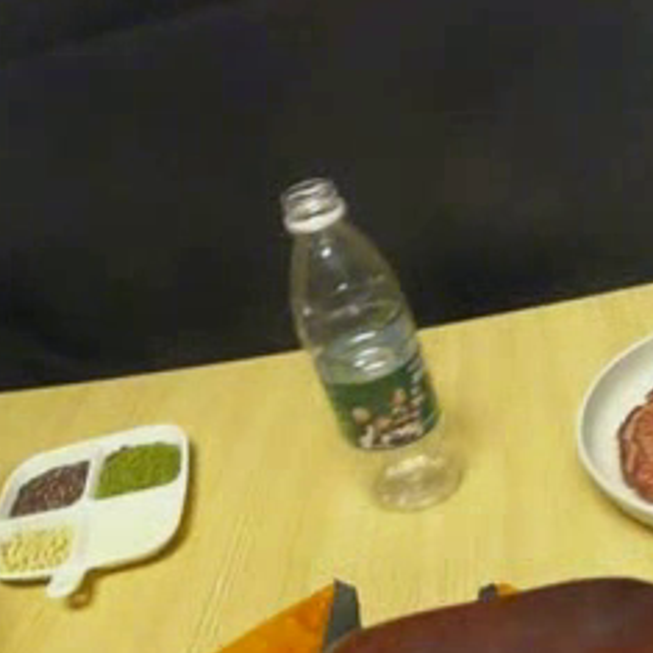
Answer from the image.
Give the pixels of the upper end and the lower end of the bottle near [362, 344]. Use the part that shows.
[297, 183] and [429, 505]
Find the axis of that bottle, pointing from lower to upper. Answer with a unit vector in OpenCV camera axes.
x=-0.32, y=-0.88, z=-0.34
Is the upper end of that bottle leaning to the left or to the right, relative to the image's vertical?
To the left.
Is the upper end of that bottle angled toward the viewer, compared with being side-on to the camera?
Yes.
